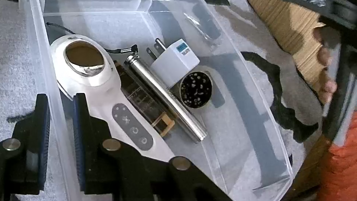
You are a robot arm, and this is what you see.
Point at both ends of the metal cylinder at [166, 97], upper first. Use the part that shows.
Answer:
[128, 56] and [202, 139]
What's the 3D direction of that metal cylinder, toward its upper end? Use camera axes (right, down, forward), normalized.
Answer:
(-0.67, -0.73, -0.17)
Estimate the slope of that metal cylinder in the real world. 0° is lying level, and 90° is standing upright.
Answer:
3°
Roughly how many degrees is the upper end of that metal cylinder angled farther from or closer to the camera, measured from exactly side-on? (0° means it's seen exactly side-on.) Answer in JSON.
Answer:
{"direction": "closer", "degrees": 7}
